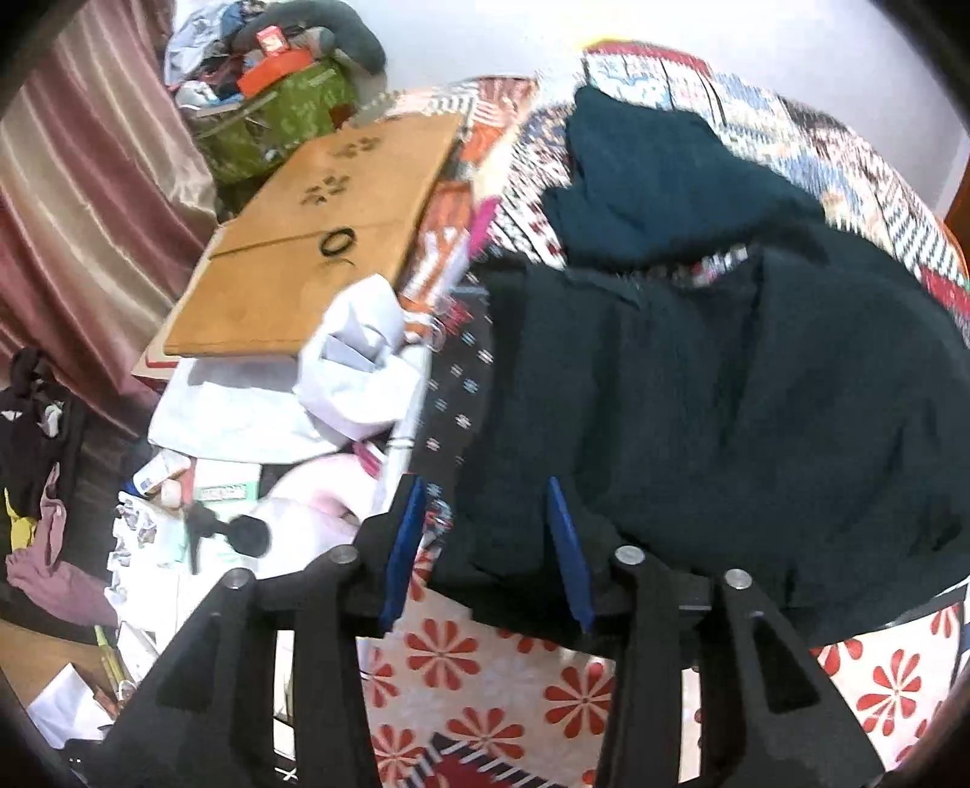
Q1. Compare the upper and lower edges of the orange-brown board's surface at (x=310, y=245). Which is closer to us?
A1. lower

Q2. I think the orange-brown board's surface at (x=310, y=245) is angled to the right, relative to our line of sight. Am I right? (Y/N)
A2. N

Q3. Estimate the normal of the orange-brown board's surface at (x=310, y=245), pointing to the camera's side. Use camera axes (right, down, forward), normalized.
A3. (-0.12, -0.45, -0.89)

